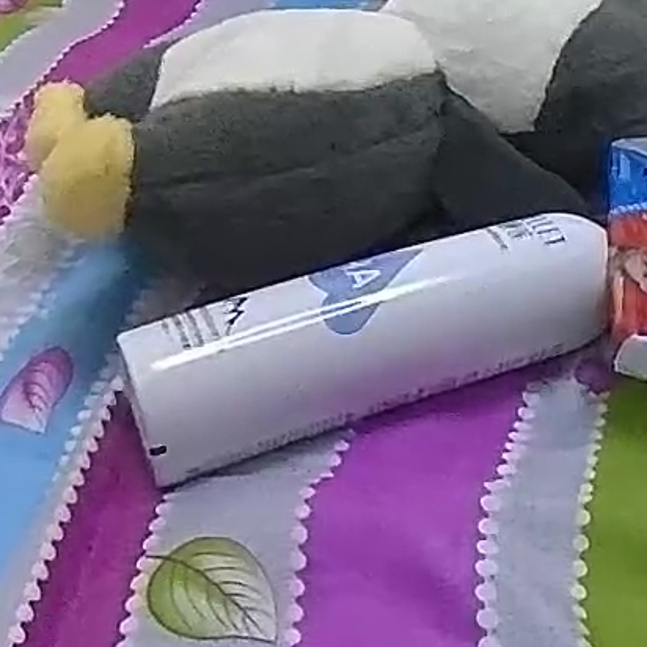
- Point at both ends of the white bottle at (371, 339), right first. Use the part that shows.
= (613, 271) and (134, 418)
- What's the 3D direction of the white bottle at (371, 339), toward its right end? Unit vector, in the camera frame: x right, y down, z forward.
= (0.94, -0.25, 0.25)
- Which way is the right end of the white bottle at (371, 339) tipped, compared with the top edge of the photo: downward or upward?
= Up.
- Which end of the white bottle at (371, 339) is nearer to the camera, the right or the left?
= Left.
